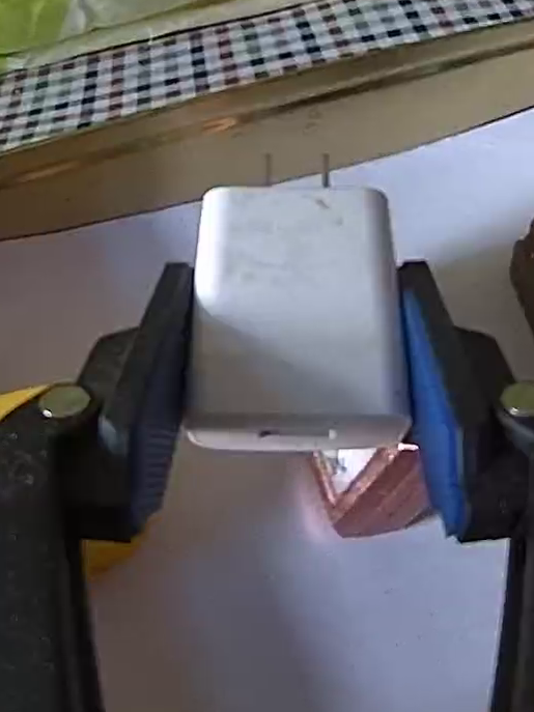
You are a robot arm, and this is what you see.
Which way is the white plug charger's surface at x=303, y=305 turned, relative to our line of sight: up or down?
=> up
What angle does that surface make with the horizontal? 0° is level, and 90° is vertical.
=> 16 degrees
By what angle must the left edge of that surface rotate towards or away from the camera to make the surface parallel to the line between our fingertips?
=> turn it 1 degree towards the camera
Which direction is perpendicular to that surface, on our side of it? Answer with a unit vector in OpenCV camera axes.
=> [-0.03, -0.31, -0.95]
